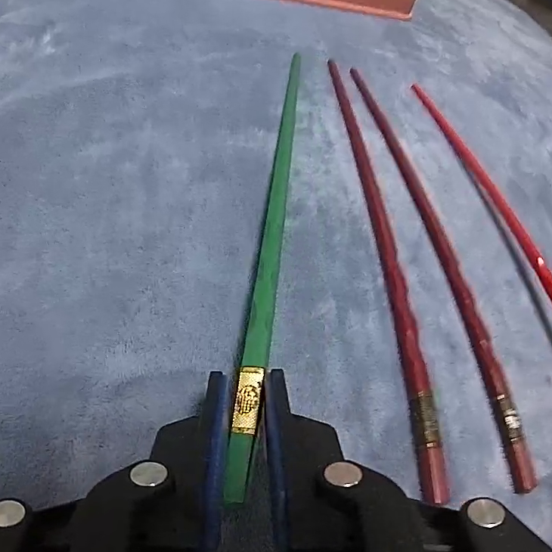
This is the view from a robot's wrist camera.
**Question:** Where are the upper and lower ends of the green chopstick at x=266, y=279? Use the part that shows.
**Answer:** x=297, y=53 and x=231, y=504

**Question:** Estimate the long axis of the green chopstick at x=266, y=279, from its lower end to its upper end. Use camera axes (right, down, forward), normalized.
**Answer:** x=0.10, y=-0.80, z=0.60

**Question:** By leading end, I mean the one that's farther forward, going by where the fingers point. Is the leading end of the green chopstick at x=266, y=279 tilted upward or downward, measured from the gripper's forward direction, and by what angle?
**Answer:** Upward by 37°.

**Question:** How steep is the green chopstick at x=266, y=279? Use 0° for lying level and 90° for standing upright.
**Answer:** 2°.

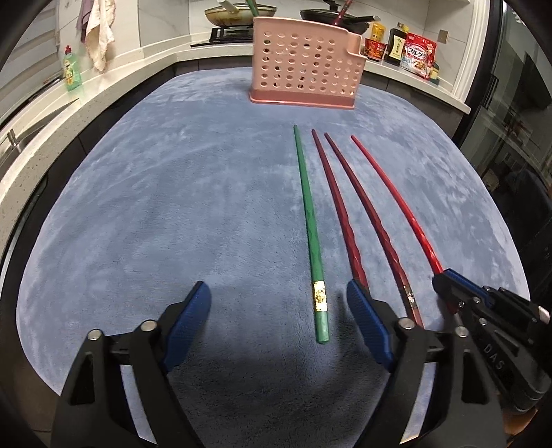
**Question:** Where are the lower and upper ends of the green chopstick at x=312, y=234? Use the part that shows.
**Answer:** x=323, y=343 and x=295, y=125

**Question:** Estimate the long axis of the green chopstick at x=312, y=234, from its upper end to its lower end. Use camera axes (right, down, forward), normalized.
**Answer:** x=0.01, y=0.80, z=-0.60

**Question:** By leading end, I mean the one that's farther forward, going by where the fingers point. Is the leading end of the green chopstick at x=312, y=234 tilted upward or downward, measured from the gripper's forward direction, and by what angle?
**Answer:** Upward by 38°.

